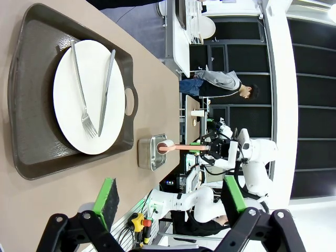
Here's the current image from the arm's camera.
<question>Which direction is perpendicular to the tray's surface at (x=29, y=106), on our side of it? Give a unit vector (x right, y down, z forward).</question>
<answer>x=0.93, y=-0.01, z=-0.37</answer>
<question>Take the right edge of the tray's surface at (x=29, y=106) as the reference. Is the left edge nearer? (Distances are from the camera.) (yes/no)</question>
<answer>Yes.</answer>
